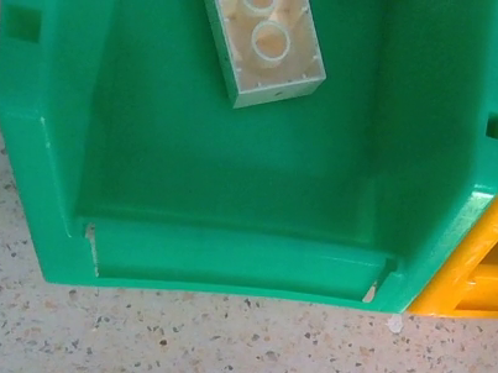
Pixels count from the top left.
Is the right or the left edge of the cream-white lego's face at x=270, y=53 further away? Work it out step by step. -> Normal (right, down, forward): [0.14, -0.15, -0.98]
Result: the right edge
